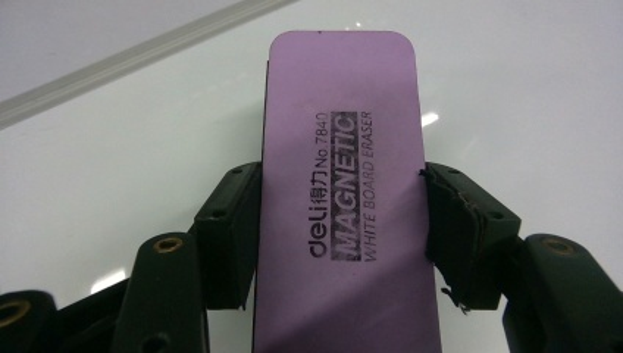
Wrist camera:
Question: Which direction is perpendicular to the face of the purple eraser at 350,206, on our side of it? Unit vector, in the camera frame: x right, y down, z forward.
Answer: x=-0.01, y=-0.29, z=-0.96

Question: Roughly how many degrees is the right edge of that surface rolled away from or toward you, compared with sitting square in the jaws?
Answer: Toward me by 1°.

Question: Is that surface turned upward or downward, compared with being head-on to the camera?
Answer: Upward.

